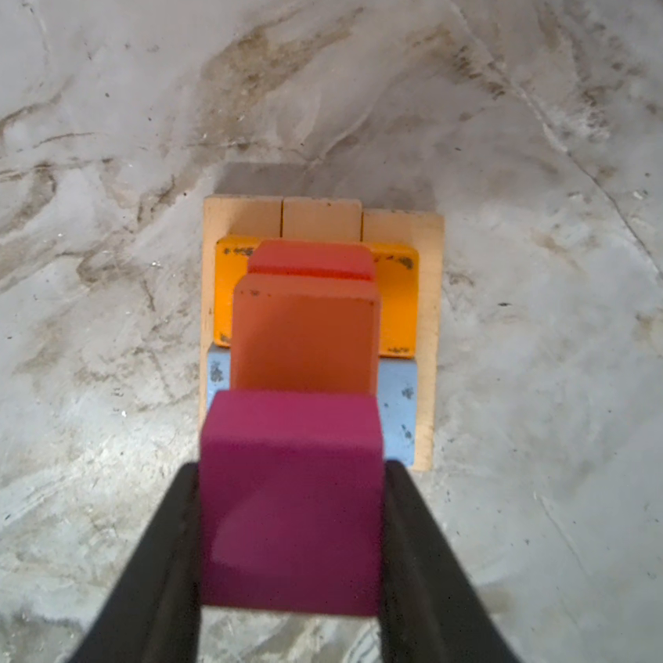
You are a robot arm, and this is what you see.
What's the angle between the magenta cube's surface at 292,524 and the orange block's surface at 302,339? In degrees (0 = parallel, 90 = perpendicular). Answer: 3 degrees
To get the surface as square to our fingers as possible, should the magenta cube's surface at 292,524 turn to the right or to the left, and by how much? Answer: turn it right by 4 degrees
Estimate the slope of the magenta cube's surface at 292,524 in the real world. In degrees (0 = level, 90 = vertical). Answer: 3 degrees
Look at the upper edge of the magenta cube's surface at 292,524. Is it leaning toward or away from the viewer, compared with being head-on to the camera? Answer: toward
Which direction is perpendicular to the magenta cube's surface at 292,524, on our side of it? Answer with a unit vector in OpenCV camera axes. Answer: (0.02, 0.26, -0.97)
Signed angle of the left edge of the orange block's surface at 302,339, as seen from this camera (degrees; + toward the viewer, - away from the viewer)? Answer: -4
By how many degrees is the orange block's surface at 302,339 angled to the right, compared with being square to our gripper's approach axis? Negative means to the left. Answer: -6
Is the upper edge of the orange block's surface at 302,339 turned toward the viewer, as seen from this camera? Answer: yes
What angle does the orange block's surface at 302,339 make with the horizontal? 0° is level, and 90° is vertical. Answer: 6 degrees
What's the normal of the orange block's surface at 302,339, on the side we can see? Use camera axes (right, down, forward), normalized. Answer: (-0.02, 0.21, -0.98)
